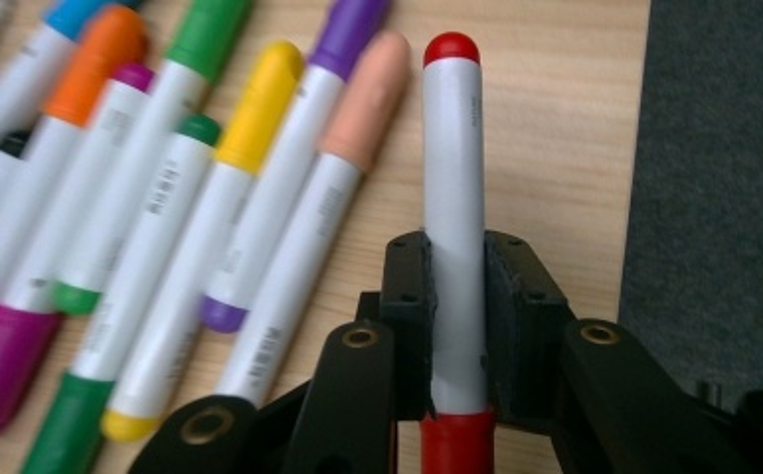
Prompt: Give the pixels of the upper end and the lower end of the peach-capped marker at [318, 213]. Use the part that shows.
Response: [396, 33] and [237, 399]

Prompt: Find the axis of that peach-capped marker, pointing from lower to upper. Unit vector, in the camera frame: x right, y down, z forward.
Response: x=0.38, y=-0.92, z=0.10

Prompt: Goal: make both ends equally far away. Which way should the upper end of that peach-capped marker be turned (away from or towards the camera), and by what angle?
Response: Turn it 6° towards the camera

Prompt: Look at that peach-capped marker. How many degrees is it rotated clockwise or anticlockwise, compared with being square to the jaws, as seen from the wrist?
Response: 23° clockwise

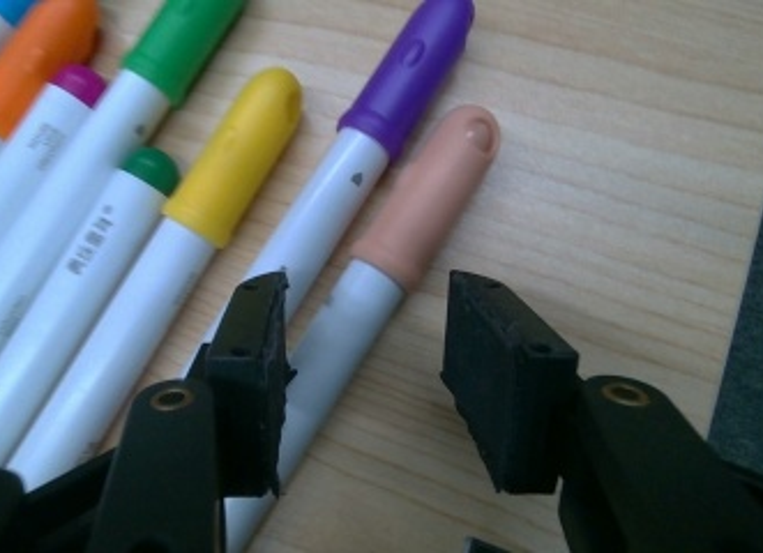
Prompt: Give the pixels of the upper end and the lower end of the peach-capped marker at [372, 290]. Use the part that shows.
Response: [479, 107] and [266, 470]

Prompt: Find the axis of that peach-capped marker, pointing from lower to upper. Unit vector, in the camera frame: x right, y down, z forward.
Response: x=0.50, y=-0.85, z=0.15

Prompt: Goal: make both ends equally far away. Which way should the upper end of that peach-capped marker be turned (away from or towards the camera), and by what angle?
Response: Turn it 8° towards the camera

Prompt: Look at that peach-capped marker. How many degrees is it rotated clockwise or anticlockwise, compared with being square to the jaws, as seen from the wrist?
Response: 33° clockwise

